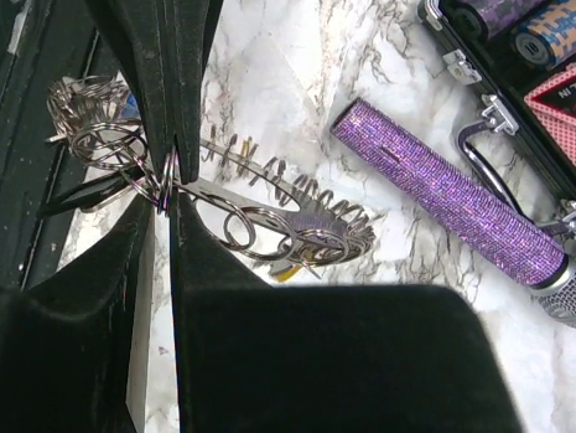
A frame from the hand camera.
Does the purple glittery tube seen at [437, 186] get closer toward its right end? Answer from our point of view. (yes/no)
no
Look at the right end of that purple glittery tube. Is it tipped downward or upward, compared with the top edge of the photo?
downward
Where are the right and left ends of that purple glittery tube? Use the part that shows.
[551, 277] and [343, 111]
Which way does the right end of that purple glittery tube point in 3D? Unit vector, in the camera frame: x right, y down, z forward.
[0.76, 0.64, 0.13]
